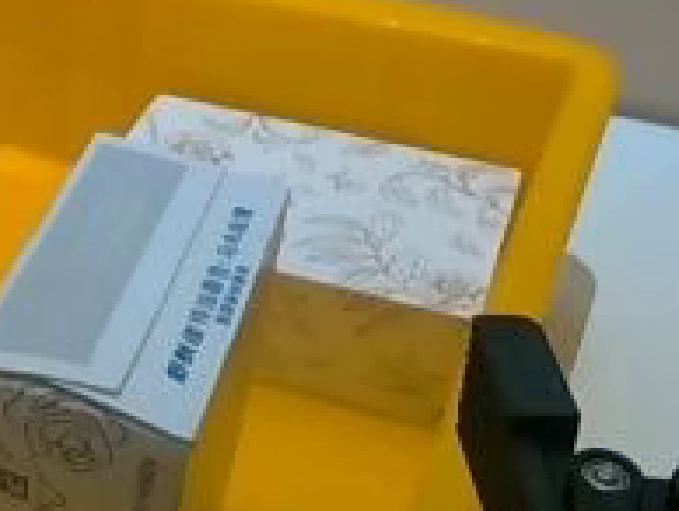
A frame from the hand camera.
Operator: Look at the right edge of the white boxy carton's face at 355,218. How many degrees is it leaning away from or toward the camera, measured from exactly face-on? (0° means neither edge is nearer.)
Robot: Away by 8 degrees
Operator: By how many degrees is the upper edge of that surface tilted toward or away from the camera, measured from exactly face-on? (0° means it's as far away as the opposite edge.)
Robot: Away by 53 degrees
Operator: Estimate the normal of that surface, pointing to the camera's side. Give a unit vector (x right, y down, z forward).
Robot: (0.08, -0.78, -0.63)
